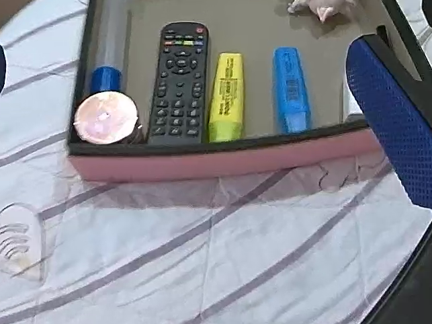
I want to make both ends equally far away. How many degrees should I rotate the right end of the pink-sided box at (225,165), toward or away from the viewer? Turn it 4 degrees toward the viewer.
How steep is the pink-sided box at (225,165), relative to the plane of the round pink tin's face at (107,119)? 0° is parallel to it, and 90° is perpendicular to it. 0 degrees.
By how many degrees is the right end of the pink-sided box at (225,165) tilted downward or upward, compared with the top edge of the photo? 5 degrees upward.
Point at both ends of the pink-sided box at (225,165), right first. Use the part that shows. (378,138) and (68,168)
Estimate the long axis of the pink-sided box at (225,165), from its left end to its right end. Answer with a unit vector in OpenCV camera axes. x=1.00, y=-0.08, z=0.04
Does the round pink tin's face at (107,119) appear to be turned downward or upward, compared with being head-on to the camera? Upward.
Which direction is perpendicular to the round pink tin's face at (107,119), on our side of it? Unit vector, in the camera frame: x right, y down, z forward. x=0.01, y=-0.37, z=-0.93
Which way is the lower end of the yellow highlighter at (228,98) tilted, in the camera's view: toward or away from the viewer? Toward the viewer.
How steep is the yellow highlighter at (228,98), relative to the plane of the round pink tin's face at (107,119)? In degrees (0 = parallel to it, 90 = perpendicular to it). 3 degrees.
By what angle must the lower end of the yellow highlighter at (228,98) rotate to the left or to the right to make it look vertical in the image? Turn it 5 degrees to the right.
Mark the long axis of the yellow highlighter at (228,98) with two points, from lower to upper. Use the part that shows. (223,143) and (231,52)
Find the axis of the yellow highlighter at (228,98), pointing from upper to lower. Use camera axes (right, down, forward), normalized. x=-0.09, y=0.90, z=-0.42
